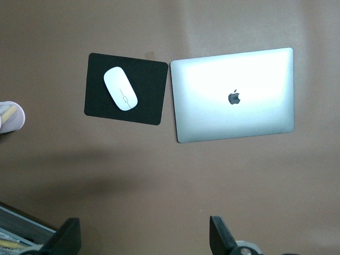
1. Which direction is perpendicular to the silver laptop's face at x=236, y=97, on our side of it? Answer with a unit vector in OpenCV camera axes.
(0.01, 0.11, -0.99)
